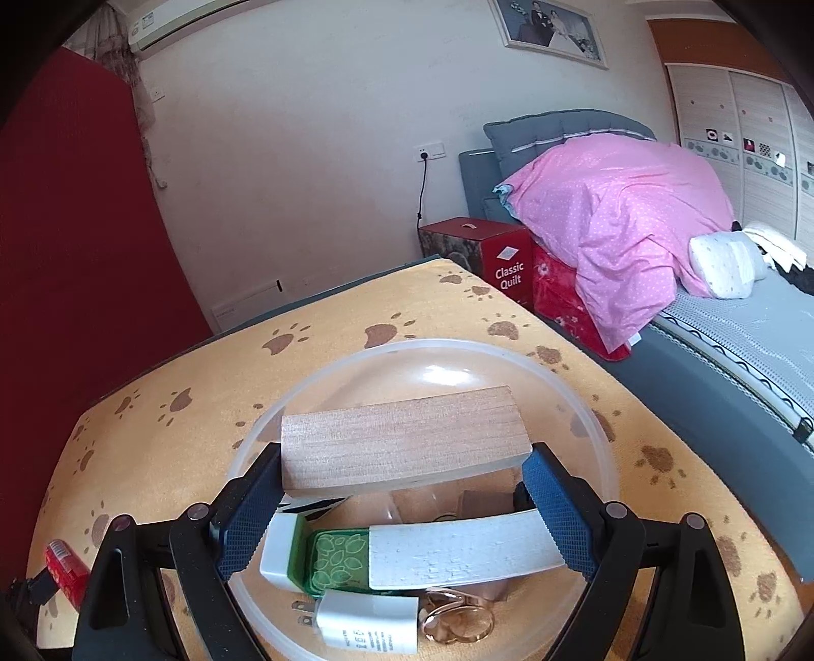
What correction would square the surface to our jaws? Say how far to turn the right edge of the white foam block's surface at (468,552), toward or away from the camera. turn it away from the camera by 2 degrees
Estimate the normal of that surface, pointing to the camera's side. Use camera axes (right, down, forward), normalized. x=-0.04, y=-0.73, z=-0.68
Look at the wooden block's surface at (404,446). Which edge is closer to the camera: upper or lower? lower
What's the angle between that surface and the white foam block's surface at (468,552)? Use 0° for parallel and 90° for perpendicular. 7 degrees
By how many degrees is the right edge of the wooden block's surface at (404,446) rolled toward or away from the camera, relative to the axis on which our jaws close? 0 degrees
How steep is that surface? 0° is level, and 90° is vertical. 20 degrees
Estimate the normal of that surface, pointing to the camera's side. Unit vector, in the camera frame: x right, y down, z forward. x=0.00, y=-0.65, z=-0.76
